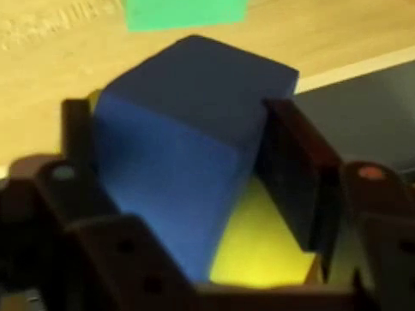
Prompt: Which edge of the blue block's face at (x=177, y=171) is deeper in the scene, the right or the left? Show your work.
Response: Normal (right, down, forward): x=-0.16, y=0.16, z=-0.97
Result: The left edge.

